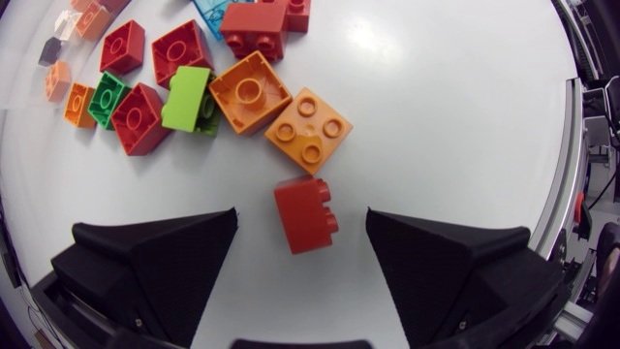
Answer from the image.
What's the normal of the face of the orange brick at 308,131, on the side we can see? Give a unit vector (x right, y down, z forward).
x=0.10, y=0.06, z=-0.99
